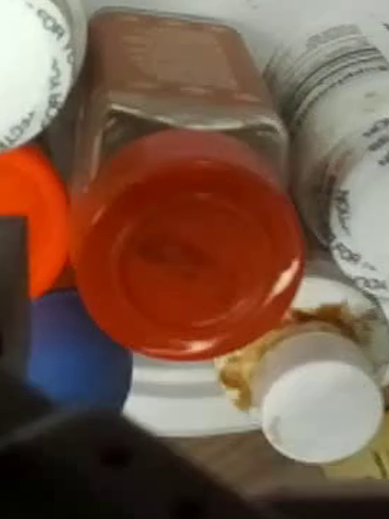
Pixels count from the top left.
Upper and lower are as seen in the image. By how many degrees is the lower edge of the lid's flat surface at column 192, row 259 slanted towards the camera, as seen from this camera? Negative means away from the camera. -26
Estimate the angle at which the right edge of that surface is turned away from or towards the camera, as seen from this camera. 5° away
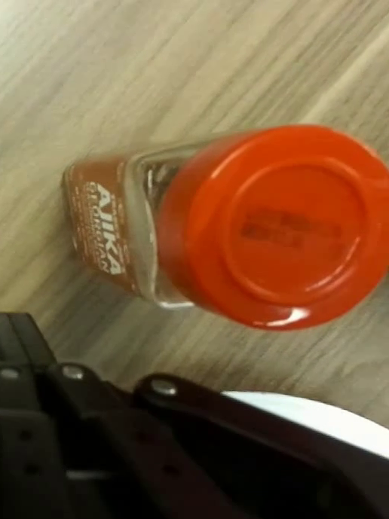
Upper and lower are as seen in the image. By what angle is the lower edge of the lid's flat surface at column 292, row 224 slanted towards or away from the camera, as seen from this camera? 8° away
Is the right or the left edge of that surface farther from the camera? Right
